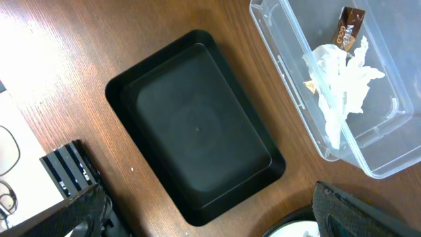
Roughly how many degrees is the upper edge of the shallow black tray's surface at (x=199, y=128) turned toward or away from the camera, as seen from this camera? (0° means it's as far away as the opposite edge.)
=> 6° toward
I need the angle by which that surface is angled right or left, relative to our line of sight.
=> 1° right
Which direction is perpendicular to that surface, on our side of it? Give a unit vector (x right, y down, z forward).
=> x=0.06, y=0.06, z=-1.00
